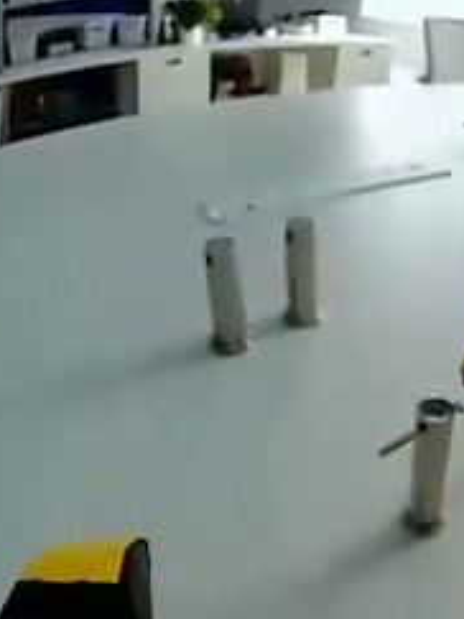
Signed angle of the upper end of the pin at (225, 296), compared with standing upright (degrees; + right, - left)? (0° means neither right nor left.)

-1

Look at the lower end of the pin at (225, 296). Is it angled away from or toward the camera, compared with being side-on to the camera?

away from the camera

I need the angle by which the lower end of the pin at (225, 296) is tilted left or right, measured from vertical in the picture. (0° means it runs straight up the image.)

7 degrees right

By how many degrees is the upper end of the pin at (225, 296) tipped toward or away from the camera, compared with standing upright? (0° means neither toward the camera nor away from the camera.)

1 degree away from the camera

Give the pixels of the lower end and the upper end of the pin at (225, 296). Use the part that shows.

(233, 355) and (218, 237)

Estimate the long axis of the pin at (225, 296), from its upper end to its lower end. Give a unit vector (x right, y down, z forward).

x=0.12, y=0.86, z=0.50

